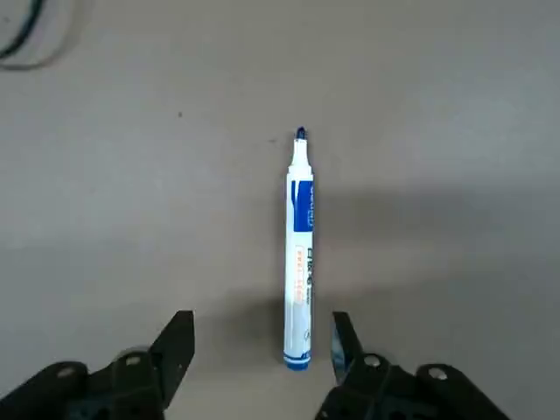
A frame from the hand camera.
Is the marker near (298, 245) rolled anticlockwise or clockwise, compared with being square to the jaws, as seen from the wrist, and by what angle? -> clockwise by 1 degree
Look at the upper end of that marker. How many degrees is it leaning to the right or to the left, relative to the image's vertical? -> to the right by 1 degree
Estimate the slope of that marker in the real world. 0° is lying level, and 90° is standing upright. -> 1 degree
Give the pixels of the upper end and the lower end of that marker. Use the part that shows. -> (300, 127) and (297, 370)
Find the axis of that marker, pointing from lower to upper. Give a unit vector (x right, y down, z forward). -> [0.01, -1.00, -0.01]
